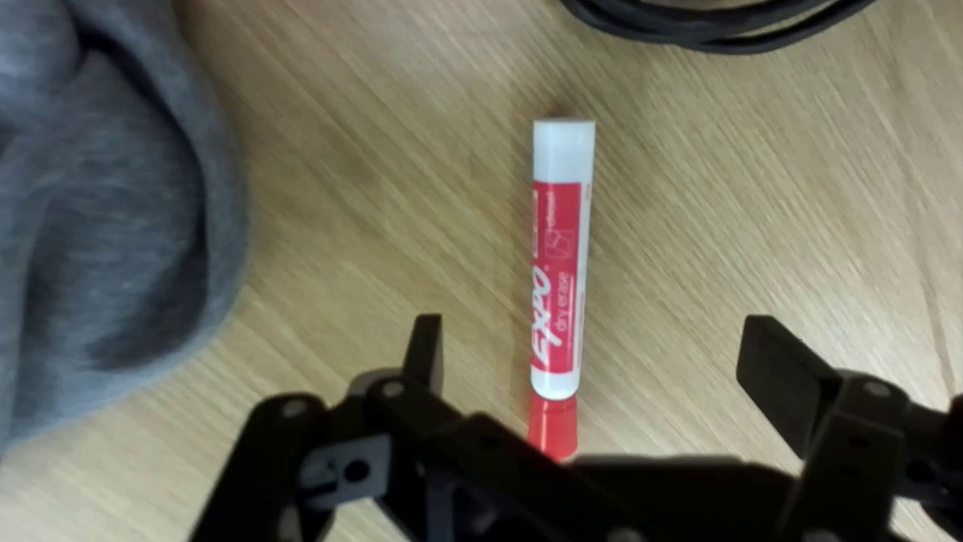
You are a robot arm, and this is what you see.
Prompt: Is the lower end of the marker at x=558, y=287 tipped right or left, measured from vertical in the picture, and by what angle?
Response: left by 2 deg

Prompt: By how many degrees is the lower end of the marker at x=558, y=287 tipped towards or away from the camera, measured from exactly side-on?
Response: away by 24 deg

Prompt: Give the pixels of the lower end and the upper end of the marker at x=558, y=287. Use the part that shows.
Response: x=553, y=459 and x=564, y=118

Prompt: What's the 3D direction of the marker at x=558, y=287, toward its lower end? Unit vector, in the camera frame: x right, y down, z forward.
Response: x=0.02, y=0.94, z=0.34

